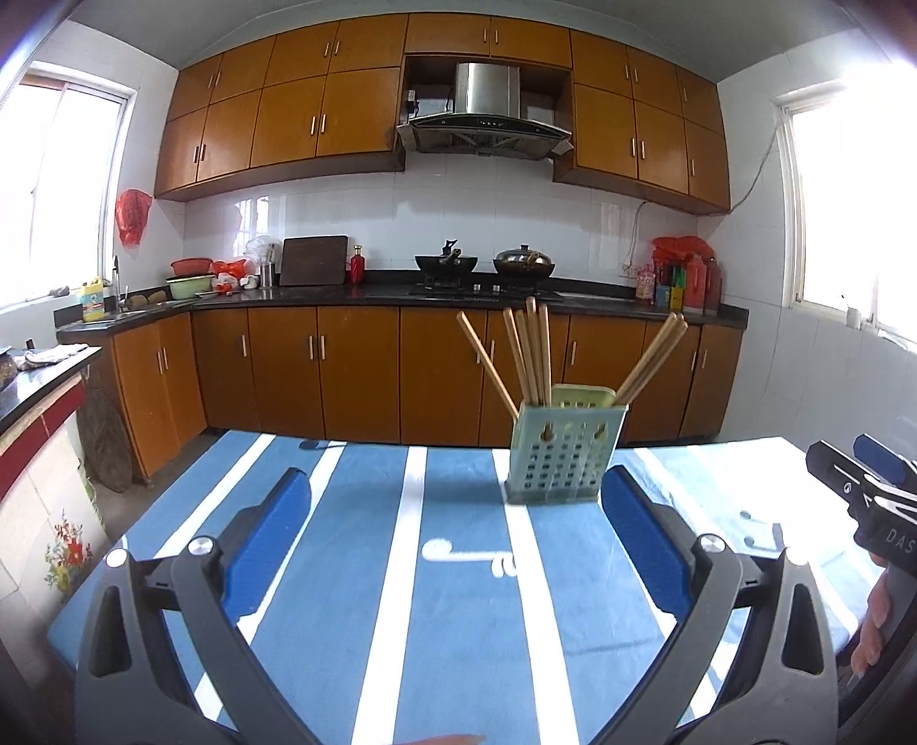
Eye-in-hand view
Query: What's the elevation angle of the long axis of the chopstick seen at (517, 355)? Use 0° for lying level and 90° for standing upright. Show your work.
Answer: Ends: lower (527, 403); upper (506, 307)
Axis, upper to lower (right, down, forward): x=0.28, y=0.73, z=0.63
Up: x=0.06, y=-0.95, z=-0.30
Result: 60 deg
